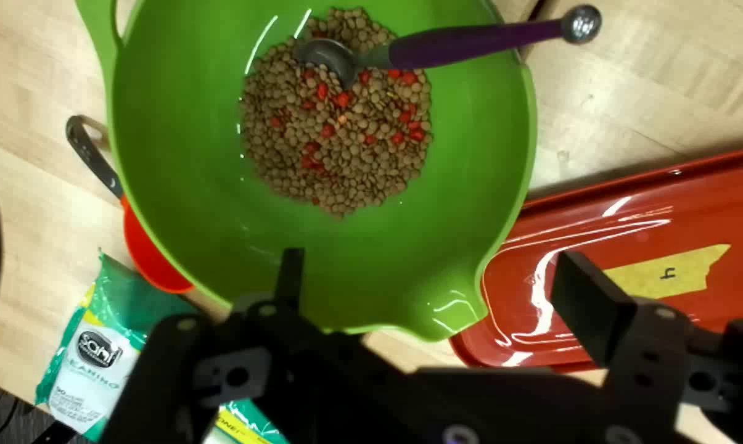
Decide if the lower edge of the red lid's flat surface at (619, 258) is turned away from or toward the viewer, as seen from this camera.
away from the viewer
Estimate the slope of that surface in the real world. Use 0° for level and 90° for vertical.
2°
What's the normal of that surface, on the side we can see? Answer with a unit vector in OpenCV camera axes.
x=-0.17, y=0.35, z=-0.92
